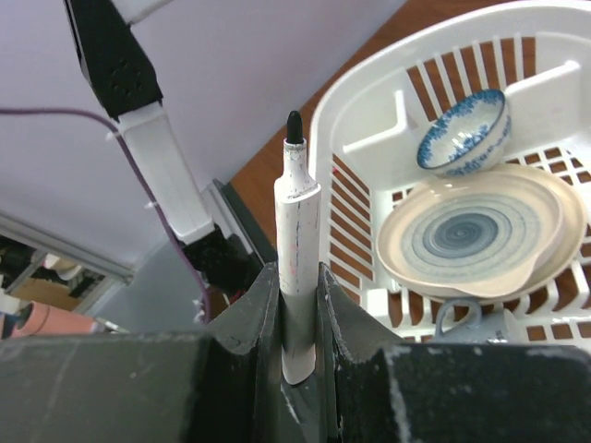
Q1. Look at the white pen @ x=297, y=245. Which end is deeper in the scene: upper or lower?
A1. Lower

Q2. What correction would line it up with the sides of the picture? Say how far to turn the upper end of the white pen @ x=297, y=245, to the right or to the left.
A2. 0°

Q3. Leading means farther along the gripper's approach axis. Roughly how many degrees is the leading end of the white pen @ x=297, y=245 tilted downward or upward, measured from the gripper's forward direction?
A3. Up by 71°

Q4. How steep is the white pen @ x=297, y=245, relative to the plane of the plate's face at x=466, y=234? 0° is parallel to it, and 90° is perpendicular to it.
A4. 63°

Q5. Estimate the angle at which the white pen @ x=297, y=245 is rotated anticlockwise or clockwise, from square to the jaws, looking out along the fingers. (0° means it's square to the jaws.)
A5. 0°

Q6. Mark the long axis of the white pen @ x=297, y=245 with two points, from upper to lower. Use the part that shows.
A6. x=296, y=111 and x=298, y=384

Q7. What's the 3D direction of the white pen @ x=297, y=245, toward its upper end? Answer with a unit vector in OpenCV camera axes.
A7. x=-0.01, y=-0.86, z=-0.51

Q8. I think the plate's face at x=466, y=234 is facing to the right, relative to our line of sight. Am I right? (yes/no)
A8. No

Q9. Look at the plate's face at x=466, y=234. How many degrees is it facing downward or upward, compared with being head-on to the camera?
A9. Up by 49°

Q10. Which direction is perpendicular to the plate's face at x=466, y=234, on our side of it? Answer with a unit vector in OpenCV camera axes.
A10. x=-0.47, y=-0.75, z=-0.46

